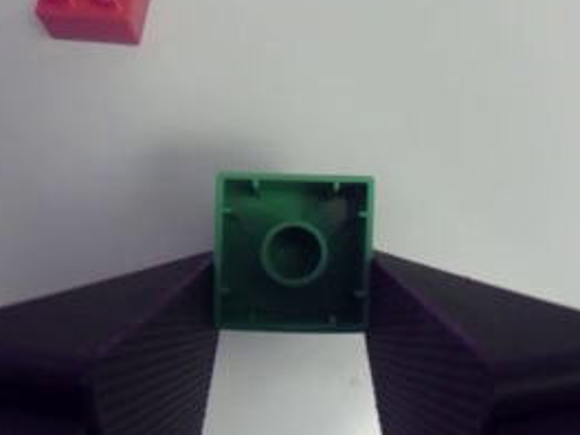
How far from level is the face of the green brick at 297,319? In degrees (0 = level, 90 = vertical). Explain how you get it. Normal (right, down, forward): (0.00, -0.11, -0.99)
Up: (0.11, -0.10, -0.99)
Result: 6 deg
